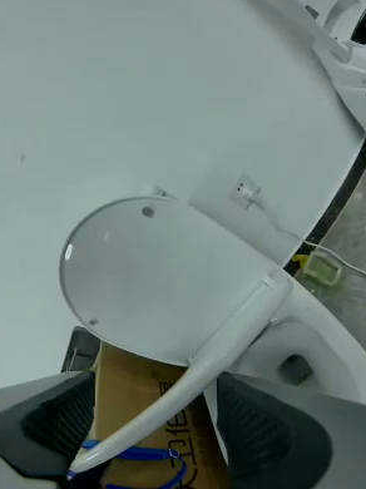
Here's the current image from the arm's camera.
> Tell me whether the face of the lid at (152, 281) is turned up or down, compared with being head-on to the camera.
Down
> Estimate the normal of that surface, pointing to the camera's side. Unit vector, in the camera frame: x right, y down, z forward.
x=0.16, y=0.34, z=-0.93
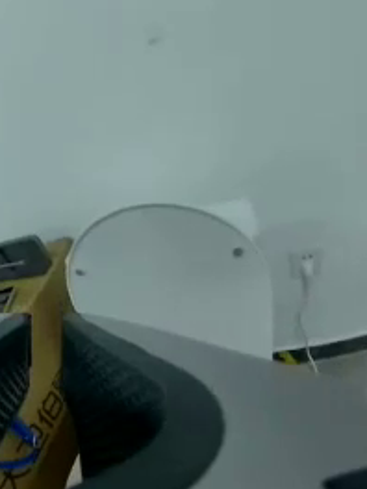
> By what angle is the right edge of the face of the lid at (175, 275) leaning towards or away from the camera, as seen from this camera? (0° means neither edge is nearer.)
Towards the camera by 8°
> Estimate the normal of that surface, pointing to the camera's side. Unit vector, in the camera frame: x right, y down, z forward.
x=-0.07, y=0.50, z=-0.86
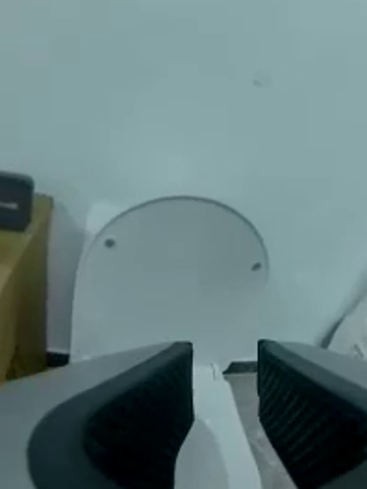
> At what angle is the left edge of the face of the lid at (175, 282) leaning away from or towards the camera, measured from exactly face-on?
Towards the camera by 10°
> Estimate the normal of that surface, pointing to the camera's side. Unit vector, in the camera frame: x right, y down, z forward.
x=0.16, y=0.44, z=-0.88
